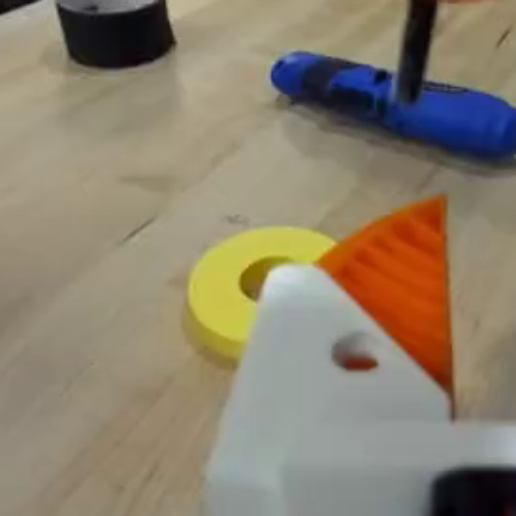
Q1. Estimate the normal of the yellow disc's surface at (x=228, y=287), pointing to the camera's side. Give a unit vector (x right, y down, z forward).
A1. (-0.09, -0.74, -0.67)

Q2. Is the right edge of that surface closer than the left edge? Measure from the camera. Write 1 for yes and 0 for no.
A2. 1

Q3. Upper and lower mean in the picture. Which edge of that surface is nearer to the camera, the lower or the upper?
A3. The lower edge

